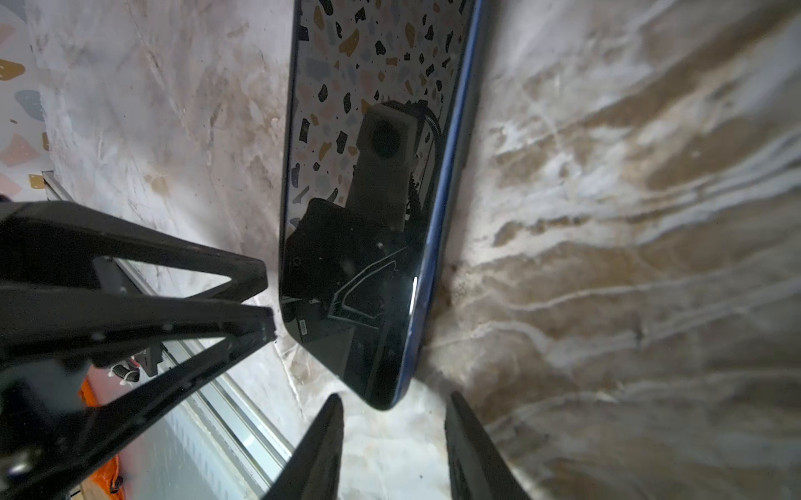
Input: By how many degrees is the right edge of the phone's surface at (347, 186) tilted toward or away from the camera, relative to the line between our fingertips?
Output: 32° toward the camera
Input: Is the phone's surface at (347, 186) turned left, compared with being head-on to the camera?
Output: Yes
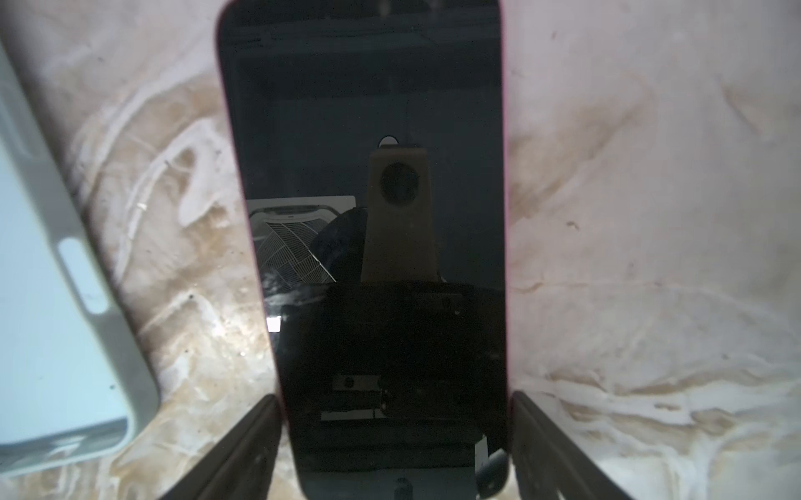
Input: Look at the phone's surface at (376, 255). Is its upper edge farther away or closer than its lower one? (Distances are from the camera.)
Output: Closer
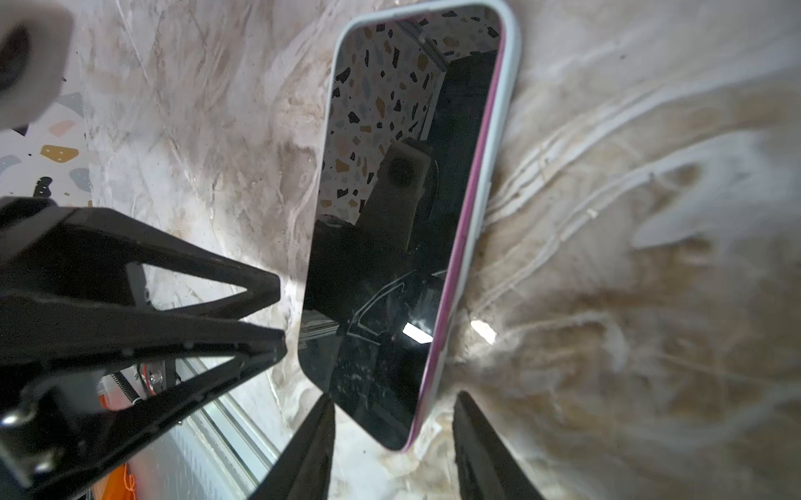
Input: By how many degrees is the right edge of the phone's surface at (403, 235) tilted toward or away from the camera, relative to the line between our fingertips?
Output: 33° toward the camera
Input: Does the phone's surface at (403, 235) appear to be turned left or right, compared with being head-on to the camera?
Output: Left
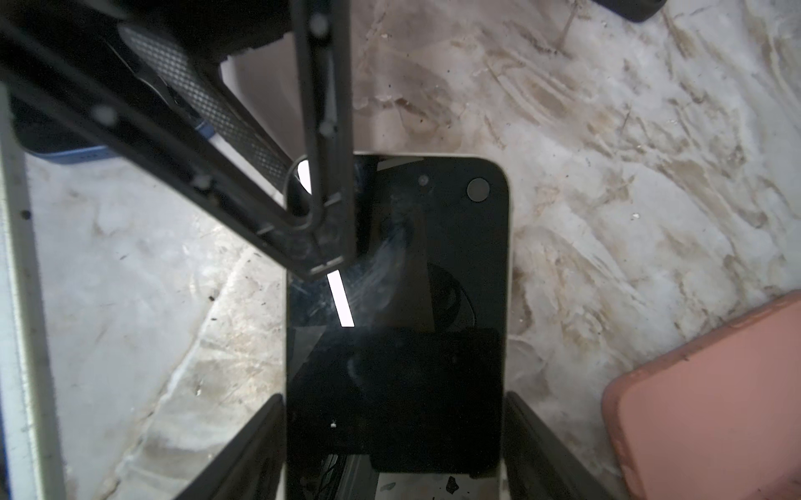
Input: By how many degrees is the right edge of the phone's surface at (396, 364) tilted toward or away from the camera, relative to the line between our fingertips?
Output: 0°
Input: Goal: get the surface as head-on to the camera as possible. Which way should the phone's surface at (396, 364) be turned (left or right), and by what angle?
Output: Turn it 1° left
